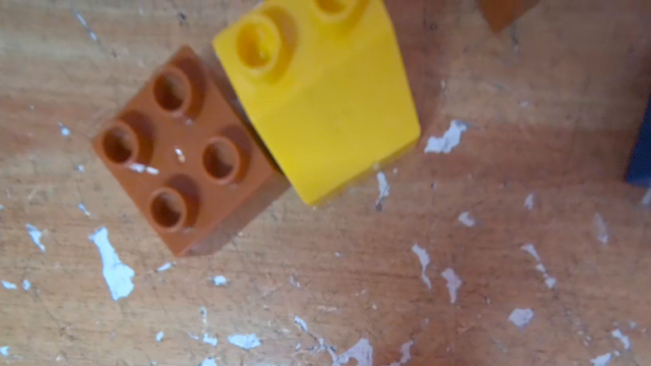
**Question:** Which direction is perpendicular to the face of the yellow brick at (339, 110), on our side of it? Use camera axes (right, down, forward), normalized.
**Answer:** x=0.19, y=0.48, z=-0.86

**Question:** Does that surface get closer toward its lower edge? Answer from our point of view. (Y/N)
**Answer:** N

